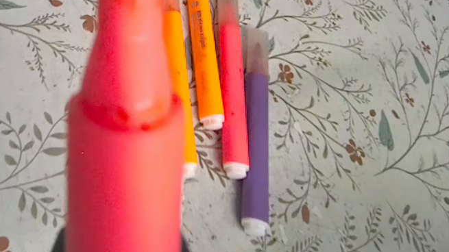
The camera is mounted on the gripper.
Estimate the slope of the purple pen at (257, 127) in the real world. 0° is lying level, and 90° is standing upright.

1 deg.

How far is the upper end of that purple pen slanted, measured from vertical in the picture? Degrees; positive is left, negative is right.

0

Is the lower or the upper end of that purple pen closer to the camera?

The lower end.

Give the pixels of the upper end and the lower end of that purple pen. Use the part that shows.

(256, 27) and (257, 238)

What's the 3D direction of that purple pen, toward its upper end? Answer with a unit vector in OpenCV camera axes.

x=0.07, y=-0.89, z=0.44

